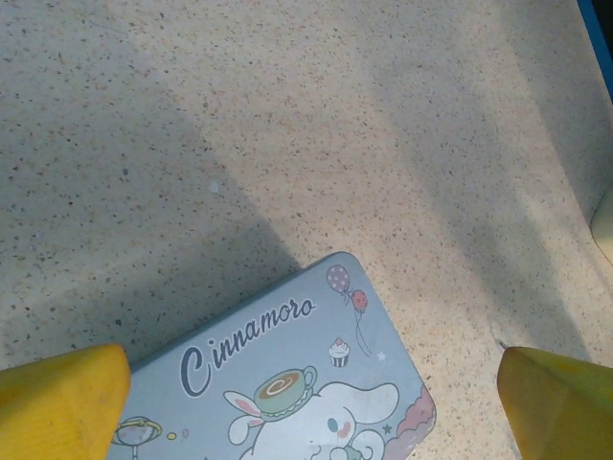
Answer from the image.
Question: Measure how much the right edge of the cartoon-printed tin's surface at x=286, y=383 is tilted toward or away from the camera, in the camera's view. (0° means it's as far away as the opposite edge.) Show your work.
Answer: Normal (right, down, forward): x=0.41, y=-0.23, z=-0.88
Result: 21° away

